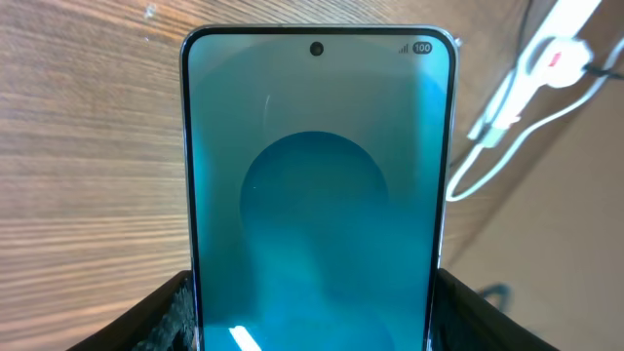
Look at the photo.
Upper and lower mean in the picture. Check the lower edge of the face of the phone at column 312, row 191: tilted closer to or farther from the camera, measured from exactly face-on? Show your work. Normal (right, down, forward): [-0.02, 0.21, -0.98]
Result: farther
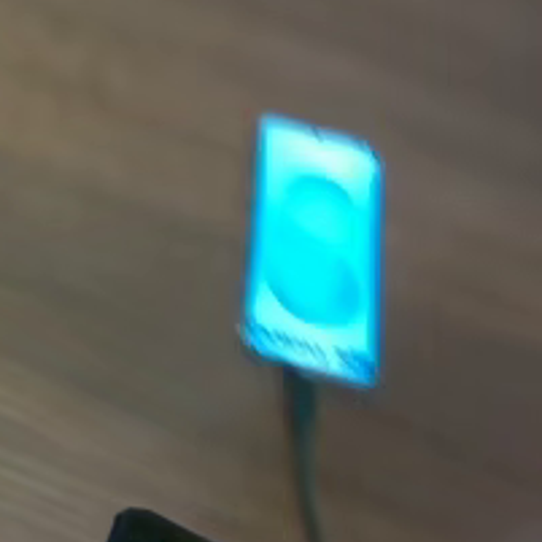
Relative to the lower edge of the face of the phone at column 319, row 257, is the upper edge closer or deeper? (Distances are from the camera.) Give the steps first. Normal (right, down, forward): [0.57, -0.31, -0.76]
Result: deeper
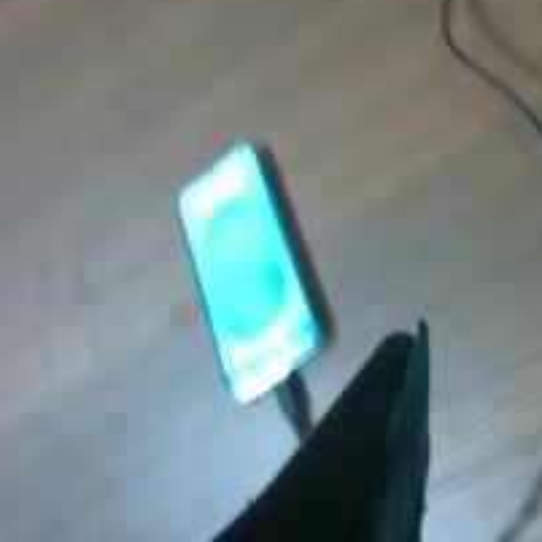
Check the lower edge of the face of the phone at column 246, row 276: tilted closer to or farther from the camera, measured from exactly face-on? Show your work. Normal (right, down, forward): [-0.64, -0.20, -0.74]
Result: closer
